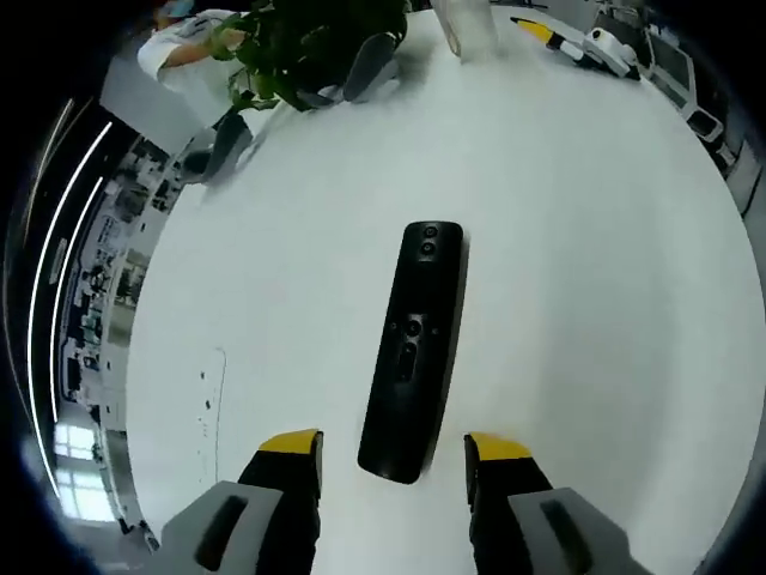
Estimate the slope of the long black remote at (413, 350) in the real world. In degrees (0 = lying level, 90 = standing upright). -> 0 degrees
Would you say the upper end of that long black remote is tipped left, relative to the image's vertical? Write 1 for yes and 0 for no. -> 0
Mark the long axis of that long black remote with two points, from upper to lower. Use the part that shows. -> (433, 219) and (387, 480)
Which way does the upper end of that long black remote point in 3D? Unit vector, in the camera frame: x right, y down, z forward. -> (0.19, -0.94, 0.27)
